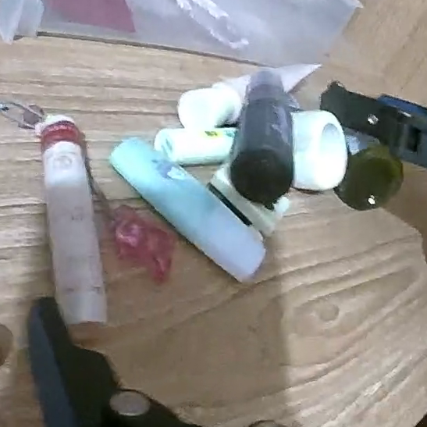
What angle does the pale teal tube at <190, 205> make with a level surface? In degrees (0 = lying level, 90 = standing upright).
0 deg
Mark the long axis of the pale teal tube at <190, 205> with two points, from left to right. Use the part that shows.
<117, 144> and <258, 269>
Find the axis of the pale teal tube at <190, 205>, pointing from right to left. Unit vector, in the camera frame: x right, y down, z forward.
(-0.76, -0.65, -0.02)
